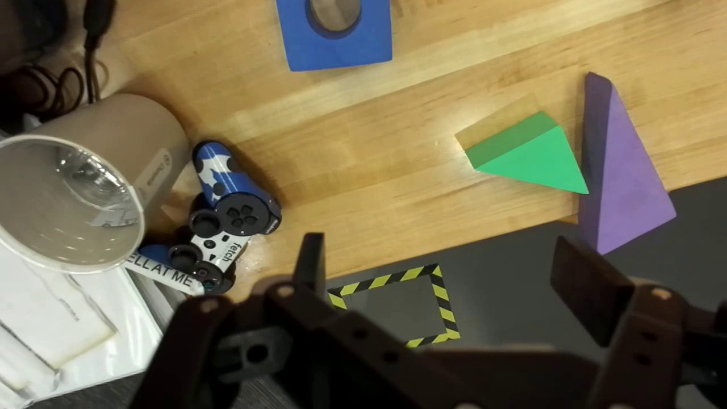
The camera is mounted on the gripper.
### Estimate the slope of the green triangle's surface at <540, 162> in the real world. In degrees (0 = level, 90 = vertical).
3 degrees.

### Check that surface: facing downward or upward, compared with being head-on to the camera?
Downward.

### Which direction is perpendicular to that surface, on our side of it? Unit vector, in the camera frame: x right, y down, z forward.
(-0.01, 0.48, -0.88)

